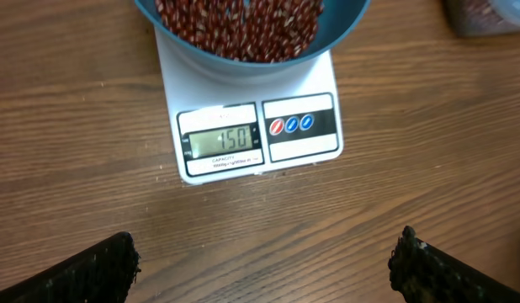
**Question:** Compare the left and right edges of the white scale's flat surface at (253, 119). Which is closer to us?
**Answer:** left

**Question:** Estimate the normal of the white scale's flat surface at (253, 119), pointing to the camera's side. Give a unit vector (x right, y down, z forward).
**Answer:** (0.17, 0.05, -0.98)

